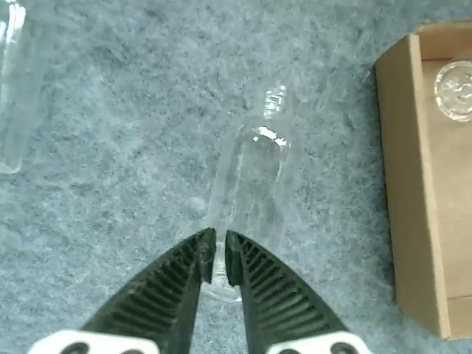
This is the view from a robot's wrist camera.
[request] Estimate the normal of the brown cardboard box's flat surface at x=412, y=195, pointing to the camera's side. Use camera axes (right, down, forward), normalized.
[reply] (-0.99, 0.11, -0.04)
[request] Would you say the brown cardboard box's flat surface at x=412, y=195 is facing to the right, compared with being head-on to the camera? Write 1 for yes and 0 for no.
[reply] 0
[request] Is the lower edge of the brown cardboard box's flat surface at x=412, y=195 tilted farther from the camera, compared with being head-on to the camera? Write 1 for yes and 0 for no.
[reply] 1
